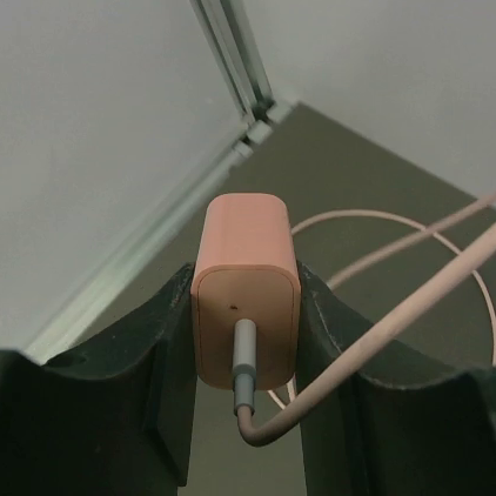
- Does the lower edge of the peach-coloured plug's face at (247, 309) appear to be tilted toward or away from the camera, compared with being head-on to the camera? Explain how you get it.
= Normal (right, down, forward): x=-0.04, y=0.41, z=-0.91
Result: away from the camera
